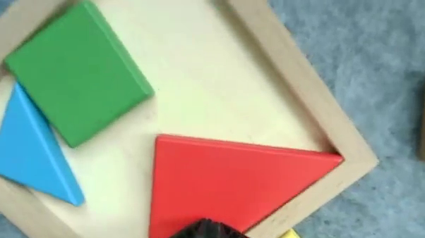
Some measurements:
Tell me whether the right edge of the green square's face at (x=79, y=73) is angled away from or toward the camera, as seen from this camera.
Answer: toward
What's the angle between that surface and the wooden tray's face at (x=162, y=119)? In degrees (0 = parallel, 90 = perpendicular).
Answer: 2°
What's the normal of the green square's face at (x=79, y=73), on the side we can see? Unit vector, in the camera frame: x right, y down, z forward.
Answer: (-0.09, 0.12, -0.99)
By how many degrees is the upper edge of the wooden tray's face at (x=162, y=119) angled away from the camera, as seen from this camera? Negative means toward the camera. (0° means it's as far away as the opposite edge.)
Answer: -6
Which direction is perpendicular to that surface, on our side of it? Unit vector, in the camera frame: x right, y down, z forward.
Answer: (-0.05, 0.10, -0.99)
